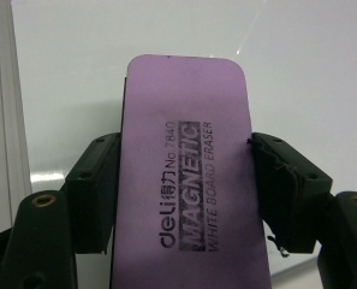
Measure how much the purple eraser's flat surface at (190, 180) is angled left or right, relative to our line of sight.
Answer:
10° right
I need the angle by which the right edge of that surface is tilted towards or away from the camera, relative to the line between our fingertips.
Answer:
4° away
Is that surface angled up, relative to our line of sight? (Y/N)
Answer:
Y
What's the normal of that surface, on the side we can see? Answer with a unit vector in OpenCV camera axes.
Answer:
(0.13, -0.38, -0.92)
